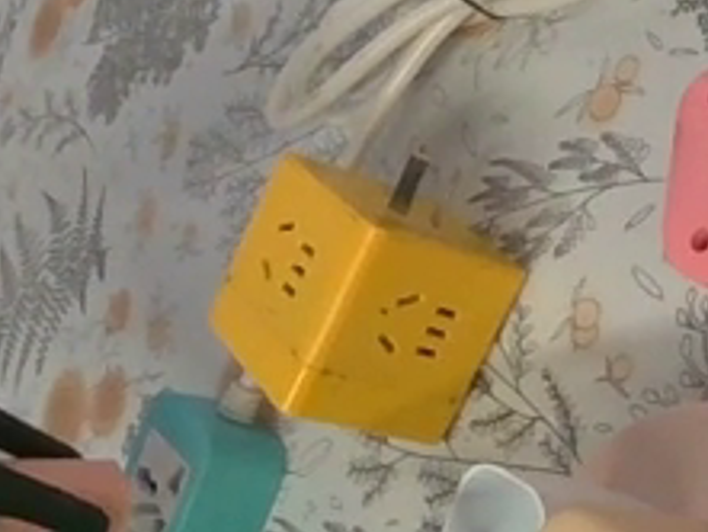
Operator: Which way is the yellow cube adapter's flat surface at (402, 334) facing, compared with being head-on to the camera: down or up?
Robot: down
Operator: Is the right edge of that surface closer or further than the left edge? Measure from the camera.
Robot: further
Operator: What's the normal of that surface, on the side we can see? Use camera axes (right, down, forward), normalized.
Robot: [0.46, 0.43, -0.78]
